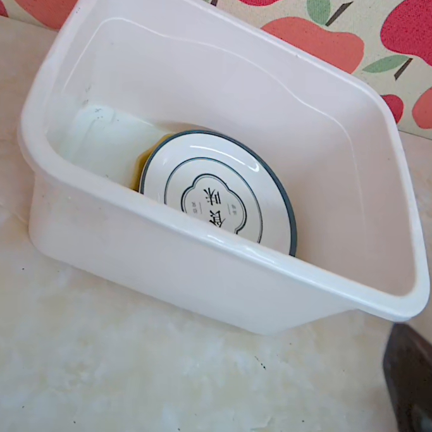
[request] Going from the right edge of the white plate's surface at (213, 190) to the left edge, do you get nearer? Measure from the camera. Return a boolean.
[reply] True
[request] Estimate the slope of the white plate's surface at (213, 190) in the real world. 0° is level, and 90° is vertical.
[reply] 2 degrees.
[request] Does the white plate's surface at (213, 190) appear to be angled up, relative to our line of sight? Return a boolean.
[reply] True
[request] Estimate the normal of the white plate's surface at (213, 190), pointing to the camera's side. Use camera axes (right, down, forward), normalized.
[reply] x=0.43, y=-0.38, z=-0.82
